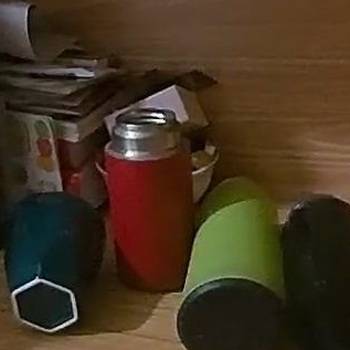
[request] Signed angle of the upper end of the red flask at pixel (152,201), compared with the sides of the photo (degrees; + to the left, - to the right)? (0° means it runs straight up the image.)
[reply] 3
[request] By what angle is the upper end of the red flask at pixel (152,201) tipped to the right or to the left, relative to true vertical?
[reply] Right by 1 degree.
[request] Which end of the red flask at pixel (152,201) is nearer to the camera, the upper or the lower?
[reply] Upper.
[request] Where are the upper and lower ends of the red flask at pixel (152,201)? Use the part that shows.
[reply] (147,108) and (157,293)
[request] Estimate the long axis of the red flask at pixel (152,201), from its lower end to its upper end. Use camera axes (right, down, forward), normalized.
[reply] [-0.04, -0.95, -0.30]
